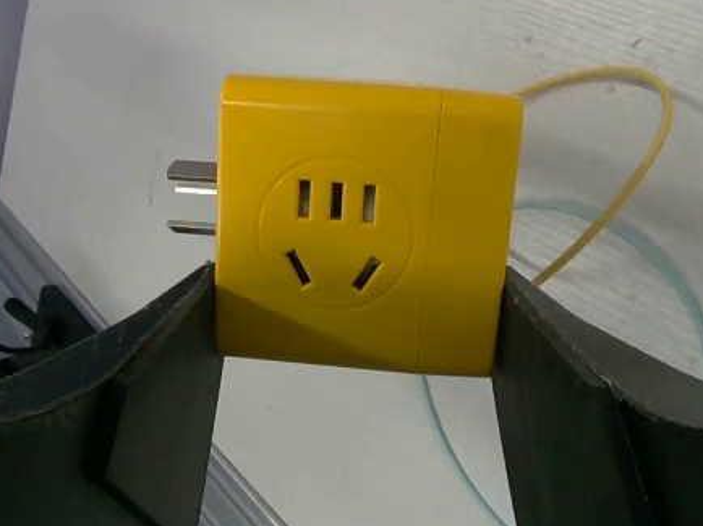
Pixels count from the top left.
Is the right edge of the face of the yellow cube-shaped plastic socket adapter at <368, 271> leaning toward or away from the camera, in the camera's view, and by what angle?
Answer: 3° toward
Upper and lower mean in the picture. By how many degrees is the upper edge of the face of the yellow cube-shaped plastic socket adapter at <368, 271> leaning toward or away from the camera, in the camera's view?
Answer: 15° toward
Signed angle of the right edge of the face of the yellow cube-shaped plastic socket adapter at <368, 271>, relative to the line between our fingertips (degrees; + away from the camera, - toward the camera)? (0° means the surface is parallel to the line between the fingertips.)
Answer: -3
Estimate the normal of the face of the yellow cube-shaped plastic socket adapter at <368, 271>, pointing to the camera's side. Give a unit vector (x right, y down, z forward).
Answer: (-0.07, 0.25, -0.96)
